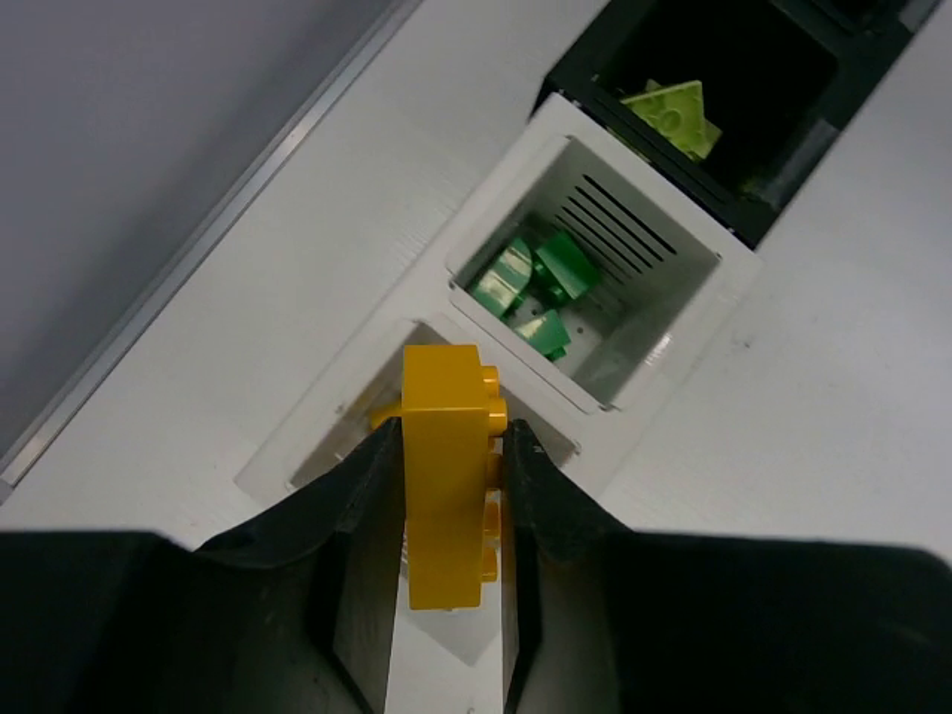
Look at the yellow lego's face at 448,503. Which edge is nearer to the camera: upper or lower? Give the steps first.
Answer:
Normal (right, down, forward): (0.10, 0.44, -0.89)
Result: the upper edge
